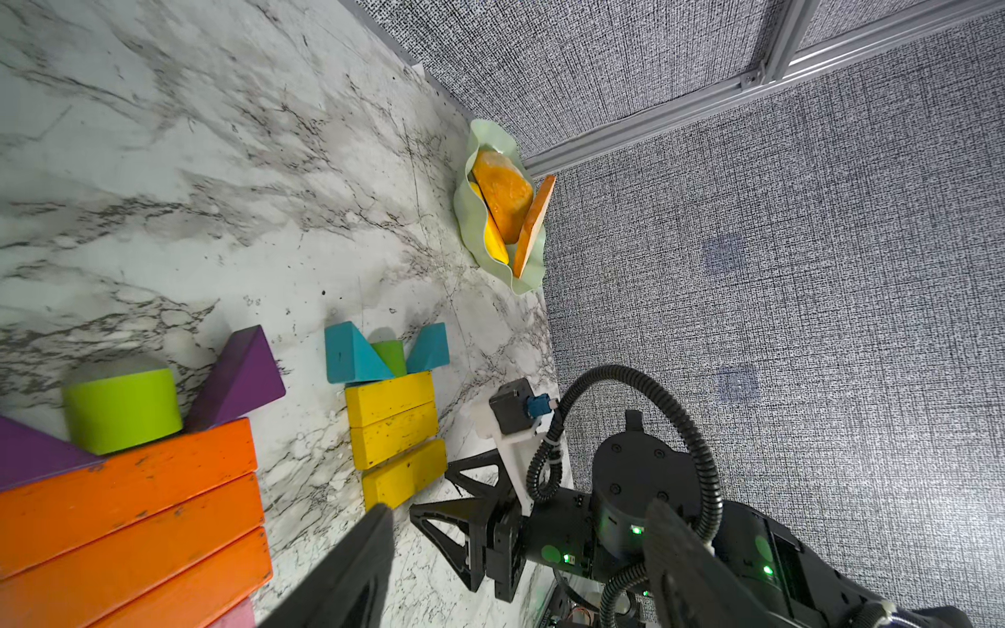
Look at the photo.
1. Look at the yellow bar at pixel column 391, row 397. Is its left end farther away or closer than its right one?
Closer.
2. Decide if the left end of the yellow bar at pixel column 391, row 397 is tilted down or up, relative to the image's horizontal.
Down.
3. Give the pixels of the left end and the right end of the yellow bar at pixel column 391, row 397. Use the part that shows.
column 346, row 412 and column 433, row 383
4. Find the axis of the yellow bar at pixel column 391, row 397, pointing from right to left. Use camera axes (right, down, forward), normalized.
(-0.45, 0.03, -0.89)
